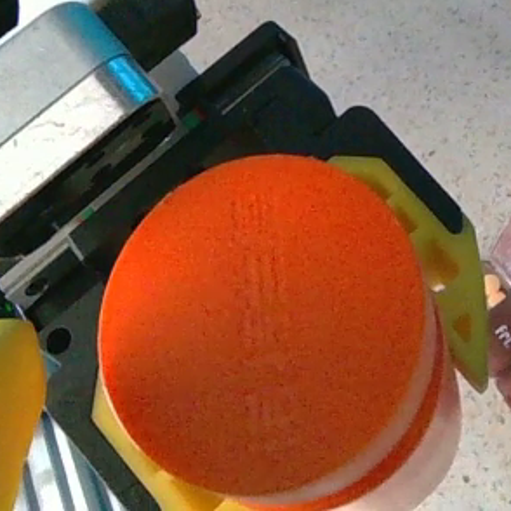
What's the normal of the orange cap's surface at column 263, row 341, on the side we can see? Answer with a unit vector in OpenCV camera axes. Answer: (-0.22, -0.29, -0.93)
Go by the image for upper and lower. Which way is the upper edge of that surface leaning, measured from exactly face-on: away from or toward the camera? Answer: Away
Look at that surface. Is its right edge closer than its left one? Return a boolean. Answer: True
